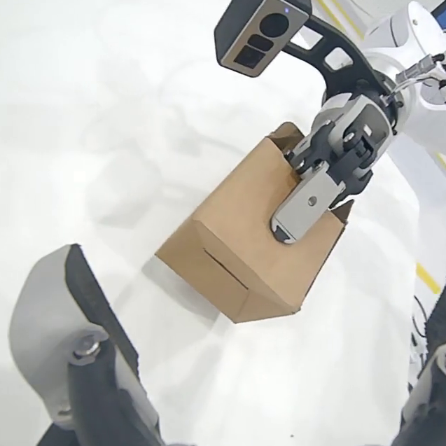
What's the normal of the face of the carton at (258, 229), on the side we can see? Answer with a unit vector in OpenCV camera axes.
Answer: x=0.48, y=-0.31, z=-0.82
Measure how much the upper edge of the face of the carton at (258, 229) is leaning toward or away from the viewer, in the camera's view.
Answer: 21 degrees away
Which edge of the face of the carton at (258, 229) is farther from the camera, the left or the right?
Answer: right
